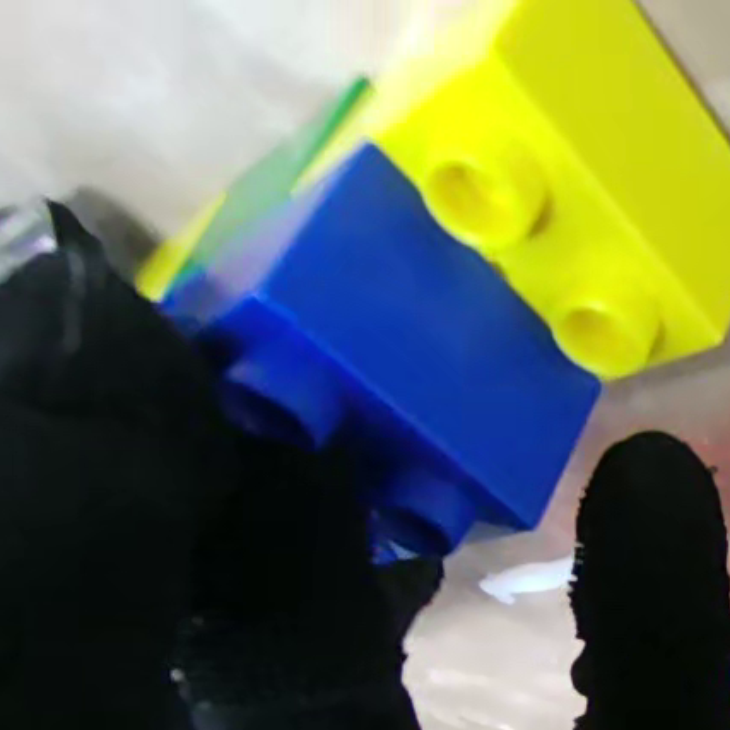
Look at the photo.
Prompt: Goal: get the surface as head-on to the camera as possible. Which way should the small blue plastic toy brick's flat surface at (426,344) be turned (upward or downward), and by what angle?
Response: turn it down by 5°

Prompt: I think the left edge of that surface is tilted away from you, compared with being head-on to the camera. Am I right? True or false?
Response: false

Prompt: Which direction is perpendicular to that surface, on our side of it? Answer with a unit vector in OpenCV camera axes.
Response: [0.40, -0.06, -0.91]

